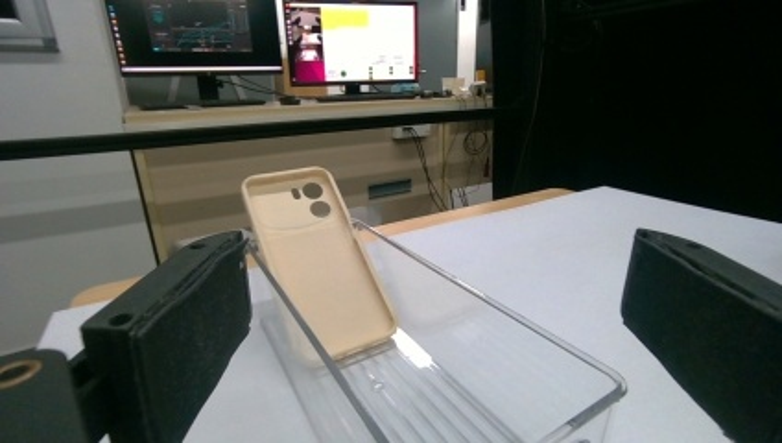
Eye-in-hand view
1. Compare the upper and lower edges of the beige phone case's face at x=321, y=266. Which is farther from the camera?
Upper.
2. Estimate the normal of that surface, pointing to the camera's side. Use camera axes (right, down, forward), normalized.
[0.21, -0.57, -0.80]
